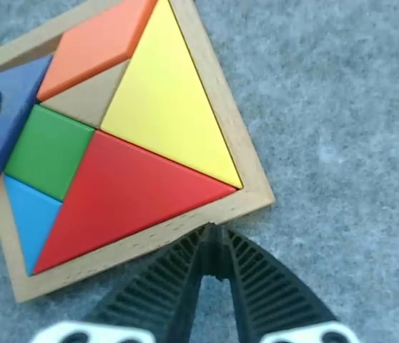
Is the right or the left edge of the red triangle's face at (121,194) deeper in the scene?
left
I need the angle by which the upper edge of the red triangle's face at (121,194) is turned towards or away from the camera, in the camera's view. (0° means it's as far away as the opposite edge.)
1° away
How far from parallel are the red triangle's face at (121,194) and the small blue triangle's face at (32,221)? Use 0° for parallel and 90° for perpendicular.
2°
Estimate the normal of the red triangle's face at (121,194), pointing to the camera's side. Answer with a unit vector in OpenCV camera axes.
(-0.26, -0.08, -0.96)
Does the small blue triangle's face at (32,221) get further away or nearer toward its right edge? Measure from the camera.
nearer
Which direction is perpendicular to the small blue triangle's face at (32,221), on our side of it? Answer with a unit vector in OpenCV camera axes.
(-0.25, -0.11, -0.96)
